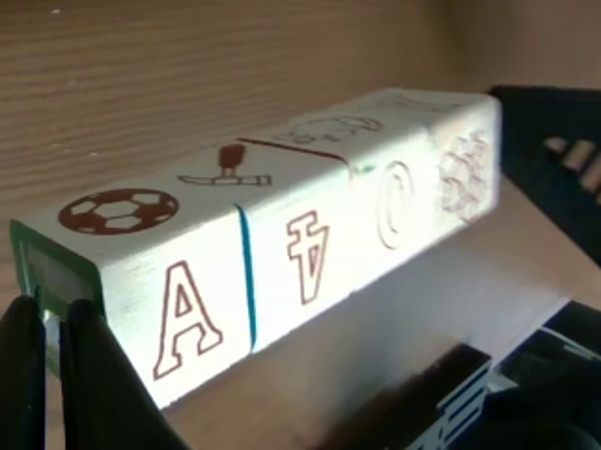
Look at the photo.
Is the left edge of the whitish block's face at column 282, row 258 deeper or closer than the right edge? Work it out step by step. Normal (right, down, forward): x=0.80, y=0.23, z=-0.56
Result: Closer.
